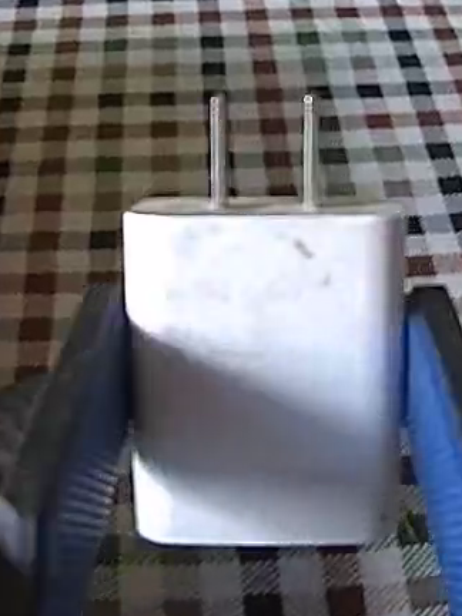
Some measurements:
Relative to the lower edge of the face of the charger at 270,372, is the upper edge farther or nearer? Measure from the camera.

nearer

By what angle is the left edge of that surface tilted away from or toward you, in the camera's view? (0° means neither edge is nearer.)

2° away from me

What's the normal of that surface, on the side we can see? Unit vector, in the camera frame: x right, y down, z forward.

(-0.08, 0.28, -0.96)

